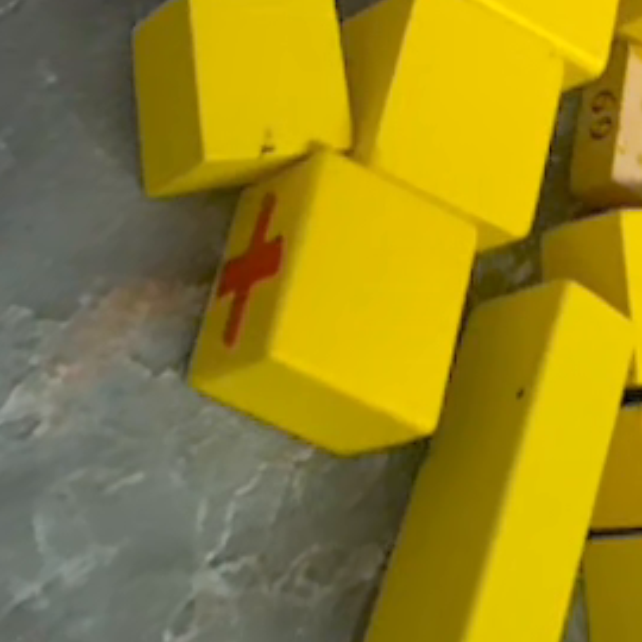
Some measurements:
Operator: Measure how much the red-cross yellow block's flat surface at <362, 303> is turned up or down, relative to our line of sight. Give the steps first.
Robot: Normal (right, down, forward): [0.45, -0.09, -0.89]
Result: 7 degrees up
